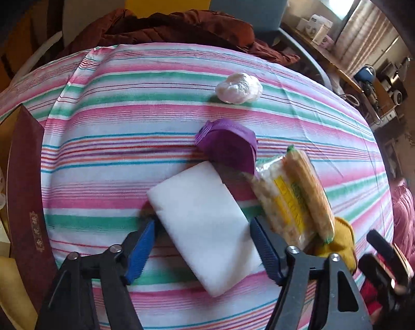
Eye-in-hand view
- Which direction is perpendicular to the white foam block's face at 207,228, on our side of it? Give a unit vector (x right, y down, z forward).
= [0.20, -0.37, -0.91]
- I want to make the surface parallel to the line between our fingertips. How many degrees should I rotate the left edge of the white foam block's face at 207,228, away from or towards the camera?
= turn it away from the camera by 10 deg
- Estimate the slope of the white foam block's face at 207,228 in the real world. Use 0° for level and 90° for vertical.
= 2 deg
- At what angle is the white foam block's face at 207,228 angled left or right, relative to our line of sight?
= right by 11 deg
